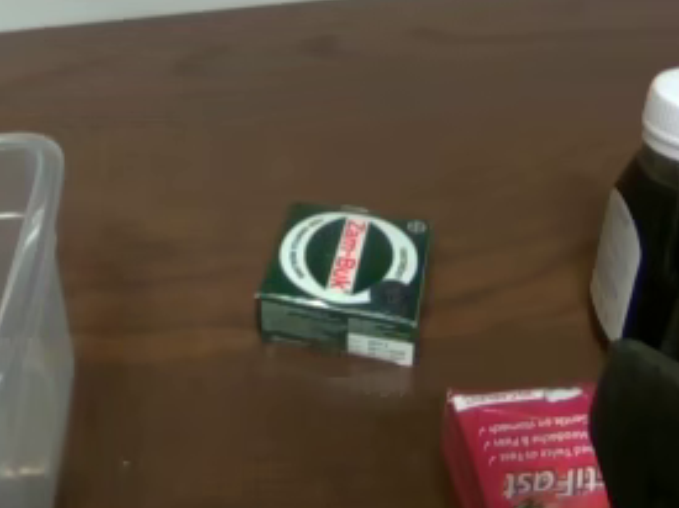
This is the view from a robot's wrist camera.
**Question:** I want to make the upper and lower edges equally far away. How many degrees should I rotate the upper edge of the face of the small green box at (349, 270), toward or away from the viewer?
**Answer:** turn it toward the viewer by 43 degrees

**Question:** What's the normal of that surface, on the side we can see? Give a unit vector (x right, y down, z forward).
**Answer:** [0.03, -0.70, -0.71]

